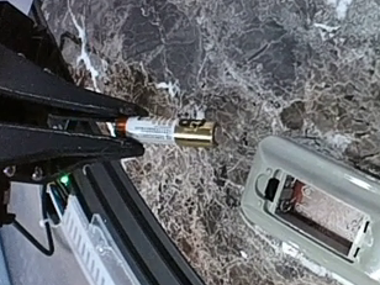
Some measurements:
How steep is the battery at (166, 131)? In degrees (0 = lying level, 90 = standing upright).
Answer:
25 degrees.
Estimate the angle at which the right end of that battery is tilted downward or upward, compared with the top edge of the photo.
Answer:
Down by 5 degrees.
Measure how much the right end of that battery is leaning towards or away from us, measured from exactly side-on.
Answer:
Towards by 30 degrees.
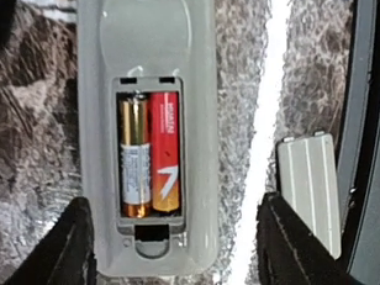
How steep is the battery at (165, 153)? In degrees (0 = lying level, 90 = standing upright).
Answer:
1 degree.
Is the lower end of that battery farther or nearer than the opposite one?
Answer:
Farther.
